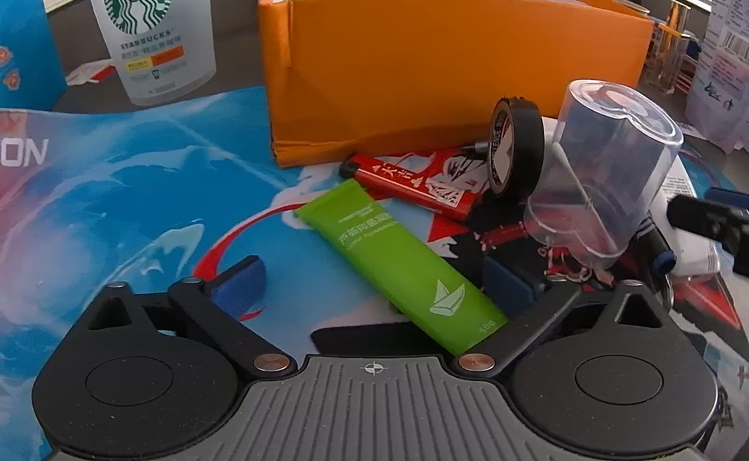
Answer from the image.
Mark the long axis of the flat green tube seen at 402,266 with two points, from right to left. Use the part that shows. 489,343 and 317,185
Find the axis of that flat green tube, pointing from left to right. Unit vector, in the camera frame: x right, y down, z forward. [0.62, 0.57, -0.54]
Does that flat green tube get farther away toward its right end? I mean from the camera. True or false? false
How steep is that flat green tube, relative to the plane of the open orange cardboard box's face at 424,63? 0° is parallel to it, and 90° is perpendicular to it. 62 deg
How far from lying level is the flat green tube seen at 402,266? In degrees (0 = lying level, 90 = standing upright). 2 deg
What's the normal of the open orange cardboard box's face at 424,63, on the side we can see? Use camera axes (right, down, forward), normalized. [0.17, 0.73, -0.66]
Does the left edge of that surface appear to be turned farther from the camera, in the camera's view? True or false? false
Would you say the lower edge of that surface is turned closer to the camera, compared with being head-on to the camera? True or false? false
